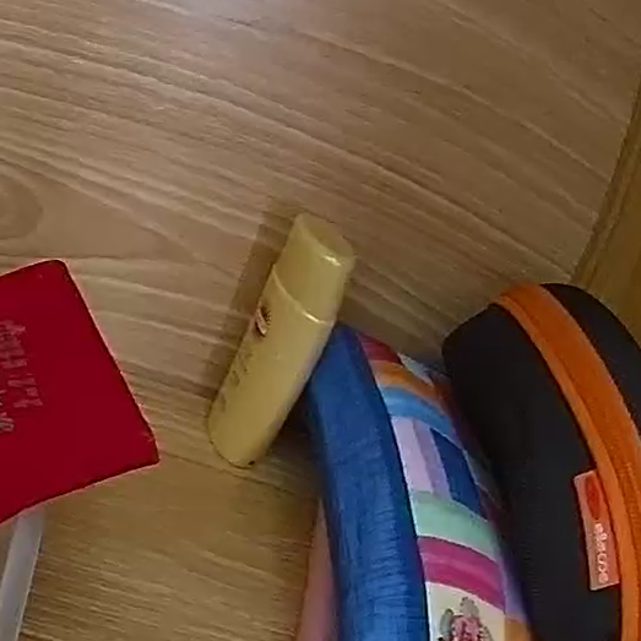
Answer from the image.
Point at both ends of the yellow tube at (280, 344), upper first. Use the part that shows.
(330, 226) and (222, 460)
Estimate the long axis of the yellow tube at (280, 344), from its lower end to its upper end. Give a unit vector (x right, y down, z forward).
x=0.43, y=-0.81, z=-0.41
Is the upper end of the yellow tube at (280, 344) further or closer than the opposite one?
closer
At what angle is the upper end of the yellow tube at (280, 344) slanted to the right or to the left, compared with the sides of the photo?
25 deg right
